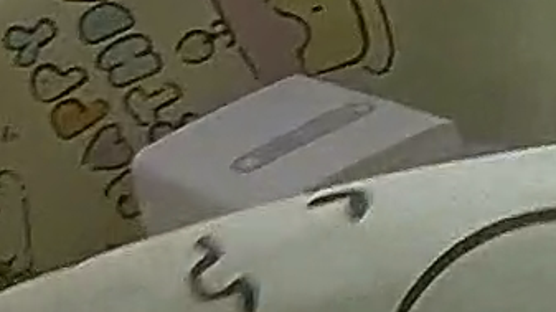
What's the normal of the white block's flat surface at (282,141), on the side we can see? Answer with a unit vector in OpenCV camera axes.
[-0.21, -0.88, -0.42]
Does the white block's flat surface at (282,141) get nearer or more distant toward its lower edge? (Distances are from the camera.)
nearer
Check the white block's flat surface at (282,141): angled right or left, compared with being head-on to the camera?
left
